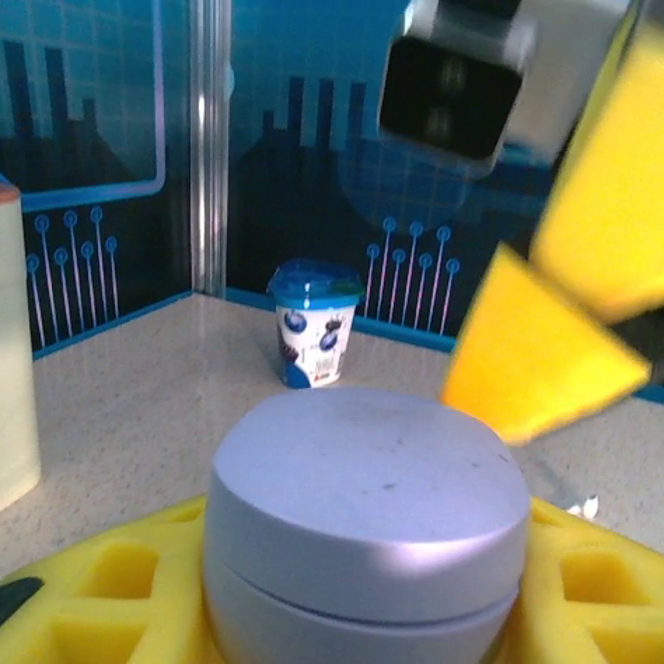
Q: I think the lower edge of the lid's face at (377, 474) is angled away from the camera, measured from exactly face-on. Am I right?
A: nope
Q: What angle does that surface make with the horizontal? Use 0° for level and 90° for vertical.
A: 6 deg
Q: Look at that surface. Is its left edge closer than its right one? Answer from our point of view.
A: yep
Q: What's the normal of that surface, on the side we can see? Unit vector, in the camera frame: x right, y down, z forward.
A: x=0.09, y=-0.96, z=-0.28
